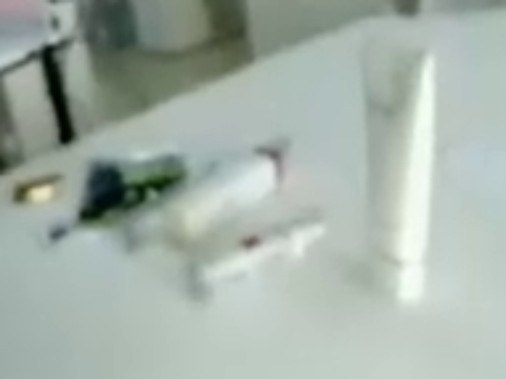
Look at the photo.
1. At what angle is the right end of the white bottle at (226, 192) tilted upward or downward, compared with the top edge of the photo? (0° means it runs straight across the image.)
up by 30 deg
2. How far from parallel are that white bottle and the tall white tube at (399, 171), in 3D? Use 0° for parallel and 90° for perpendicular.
89 deg
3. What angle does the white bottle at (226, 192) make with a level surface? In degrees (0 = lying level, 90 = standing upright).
1 deg
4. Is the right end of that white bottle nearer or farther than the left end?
farther
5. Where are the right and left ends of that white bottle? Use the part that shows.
(288, 156) and (163, 228)
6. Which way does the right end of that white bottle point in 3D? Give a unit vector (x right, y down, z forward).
(0.68, -0.40, 0.62)
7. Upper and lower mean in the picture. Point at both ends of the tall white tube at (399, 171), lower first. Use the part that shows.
(395, 300) and (397, 42)
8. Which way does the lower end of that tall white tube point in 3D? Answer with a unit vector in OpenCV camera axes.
(0.10, 0.89, 0.44)
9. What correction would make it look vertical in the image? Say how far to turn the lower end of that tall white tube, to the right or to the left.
turn it right by 1 deg
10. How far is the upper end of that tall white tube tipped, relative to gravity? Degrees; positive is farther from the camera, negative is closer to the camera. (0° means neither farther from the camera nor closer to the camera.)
2
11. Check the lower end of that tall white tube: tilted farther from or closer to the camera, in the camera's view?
farther
